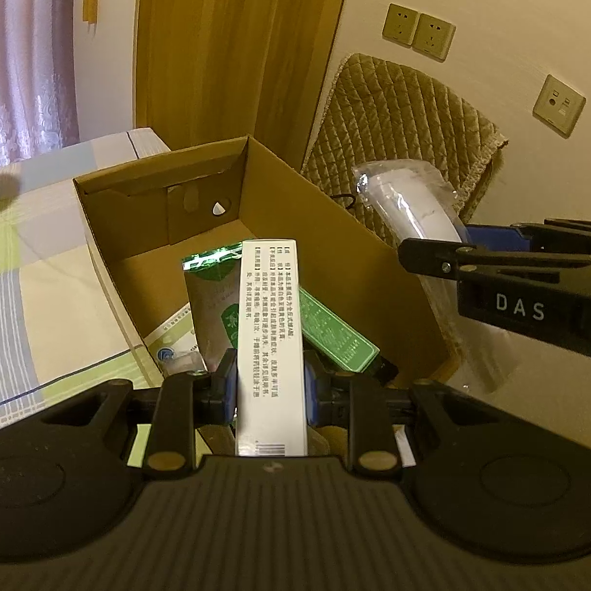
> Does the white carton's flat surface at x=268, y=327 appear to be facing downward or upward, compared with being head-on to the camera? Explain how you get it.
Normal (right, down, forward): (0.05, -0.51, -0.86)
Result: up
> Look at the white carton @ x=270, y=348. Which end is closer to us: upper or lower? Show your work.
Ends: upper x=269, y=239; lower x=271, y=456
Axis, lower to upper (right, down, forward): (-0.04, -0.87, 0.50)
Result: lower
